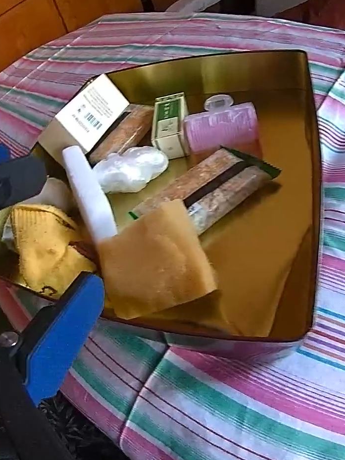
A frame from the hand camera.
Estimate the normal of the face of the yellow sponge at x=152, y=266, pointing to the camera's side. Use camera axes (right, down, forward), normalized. (-0.36, 0.06, -0.93)
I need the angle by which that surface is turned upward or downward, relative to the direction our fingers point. up by 19°
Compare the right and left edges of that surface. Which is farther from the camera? left
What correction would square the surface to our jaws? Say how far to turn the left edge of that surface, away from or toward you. turn it toward me by 11°
